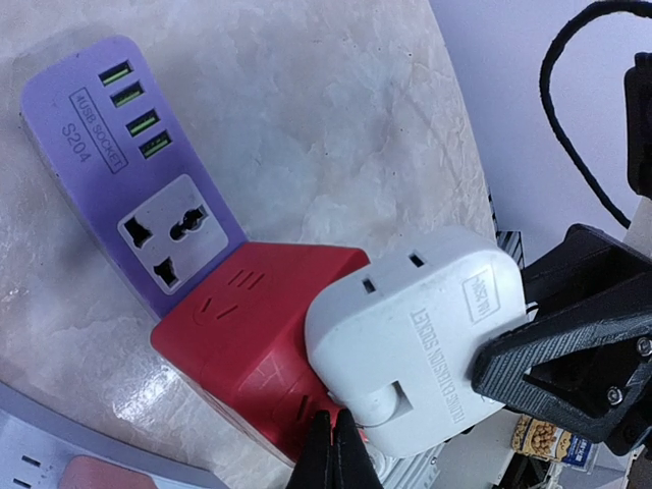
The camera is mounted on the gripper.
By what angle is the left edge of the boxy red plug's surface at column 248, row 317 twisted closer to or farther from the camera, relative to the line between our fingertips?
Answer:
21 degrees farther.
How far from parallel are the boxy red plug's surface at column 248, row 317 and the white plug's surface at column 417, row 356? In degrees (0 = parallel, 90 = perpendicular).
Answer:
85 degrees.
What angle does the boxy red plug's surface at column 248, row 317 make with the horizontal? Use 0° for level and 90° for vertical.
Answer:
89 degrees.
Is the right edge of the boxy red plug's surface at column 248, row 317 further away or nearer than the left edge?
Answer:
Nearer.
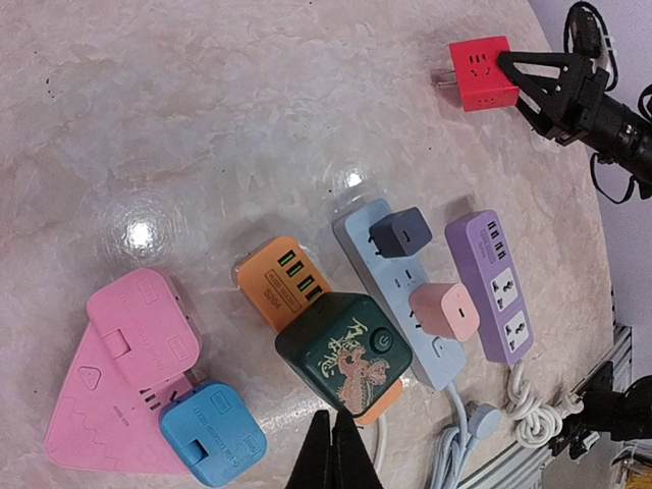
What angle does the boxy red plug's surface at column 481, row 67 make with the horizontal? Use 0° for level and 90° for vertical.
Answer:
48 degrees.
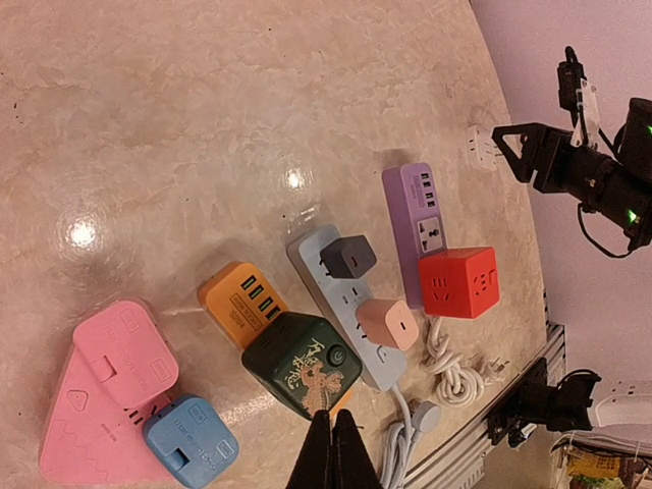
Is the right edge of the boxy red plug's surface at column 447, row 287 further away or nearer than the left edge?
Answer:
Nearer.
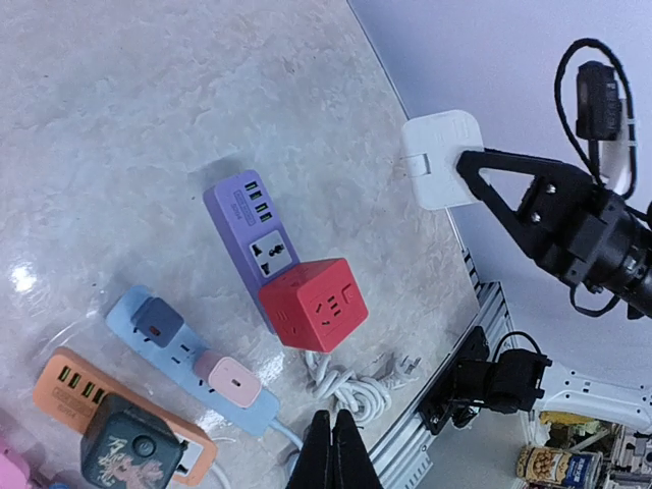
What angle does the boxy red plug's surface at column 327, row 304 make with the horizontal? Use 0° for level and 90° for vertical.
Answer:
3 degrees.
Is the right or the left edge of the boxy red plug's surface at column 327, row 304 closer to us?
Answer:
Left.
